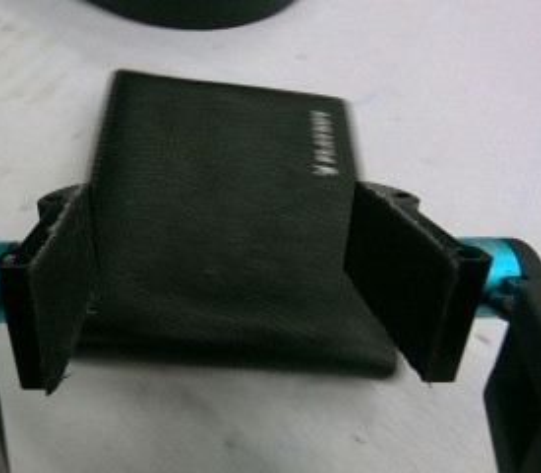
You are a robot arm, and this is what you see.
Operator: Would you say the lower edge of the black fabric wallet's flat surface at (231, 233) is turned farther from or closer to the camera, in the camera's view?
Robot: closer
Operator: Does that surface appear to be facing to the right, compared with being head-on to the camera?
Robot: yes
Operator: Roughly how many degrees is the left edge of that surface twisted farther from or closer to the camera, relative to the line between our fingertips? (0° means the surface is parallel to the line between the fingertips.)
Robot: 3 degrees closer
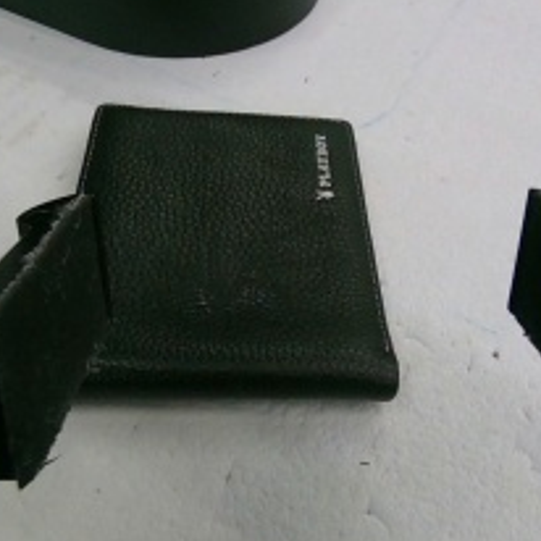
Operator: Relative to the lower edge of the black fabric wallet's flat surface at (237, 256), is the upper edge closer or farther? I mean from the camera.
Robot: farther
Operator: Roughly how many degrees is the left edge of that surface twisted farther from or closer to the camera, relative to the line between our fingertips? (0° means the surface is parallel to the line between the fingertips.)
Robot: 4 degrees closer
